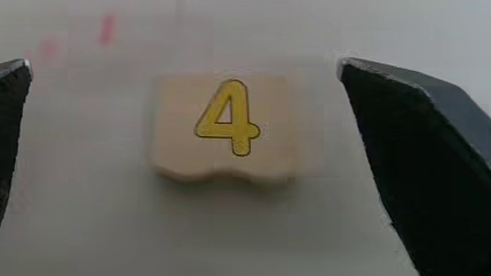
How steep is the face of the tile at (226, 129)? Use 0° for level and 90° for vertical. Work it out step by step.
Normal (right, down, forward): [0.09, -0.46, -0.88]
Up: [0.12, -0.42, -0.90]
Result: 2°
